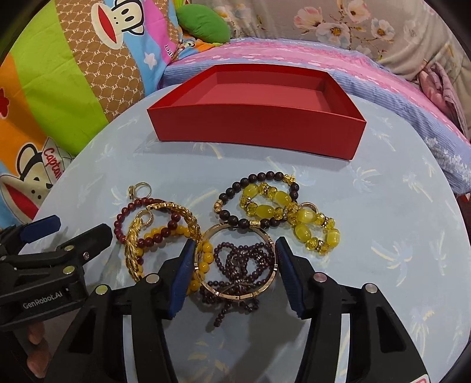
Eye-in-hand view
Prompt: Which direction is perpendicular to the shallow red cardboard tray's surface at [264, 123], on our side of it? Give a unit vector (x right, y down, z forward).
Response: (-0.22, 0.78, -0.58)

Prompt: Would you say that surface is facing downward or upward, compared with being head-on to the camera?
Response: downward

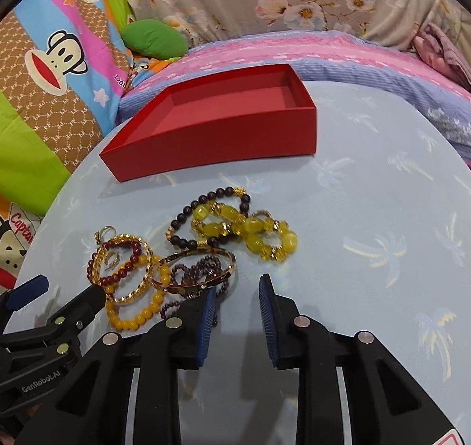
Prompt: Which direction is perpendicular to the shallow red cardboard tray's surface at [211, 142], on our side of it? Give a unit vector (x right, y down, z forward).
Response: (-0.07, 0.82, -0.56)

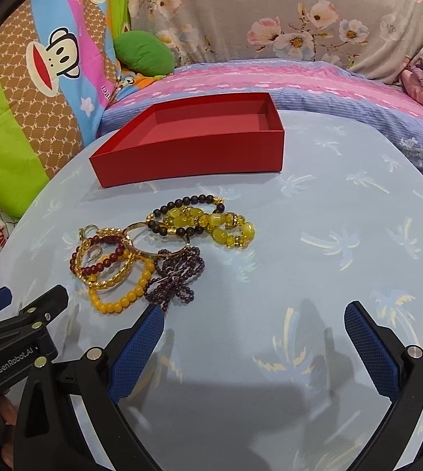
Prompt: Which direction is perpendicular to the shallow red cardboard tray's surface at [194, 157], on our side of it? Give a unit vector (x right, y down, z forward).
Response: (-0.08, 0.76, -0.64)

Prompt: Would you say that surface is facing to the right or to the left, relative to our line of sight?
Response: to the left

